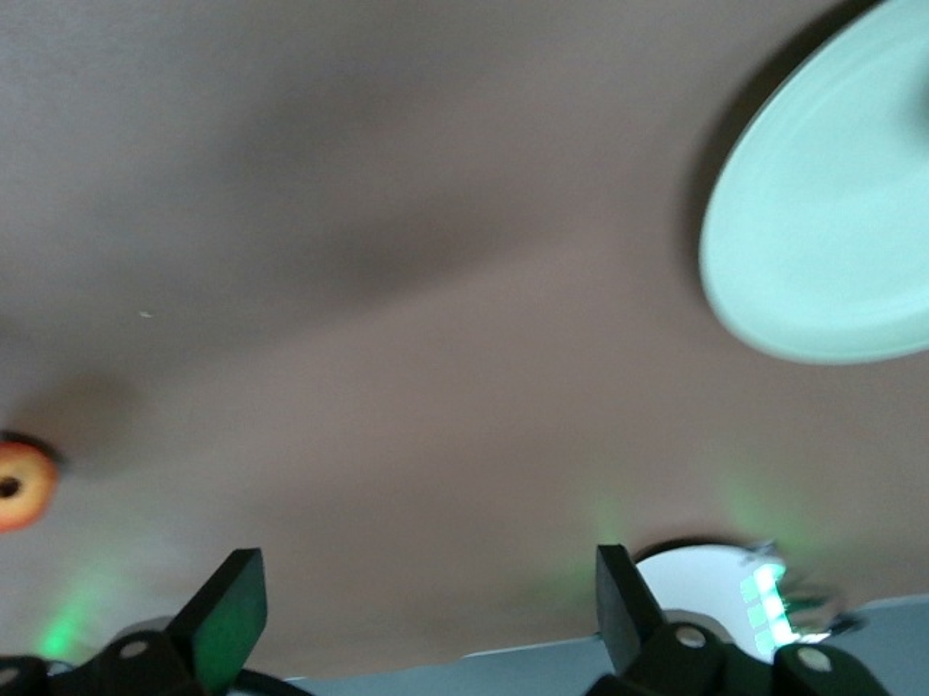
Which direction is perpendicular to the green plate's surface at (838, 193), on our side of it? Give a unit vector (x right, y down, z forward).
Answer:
(0.00, 0.65, -0.76)
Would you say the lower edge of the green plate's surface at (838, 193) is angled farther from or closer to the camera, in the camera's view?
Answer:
Farther
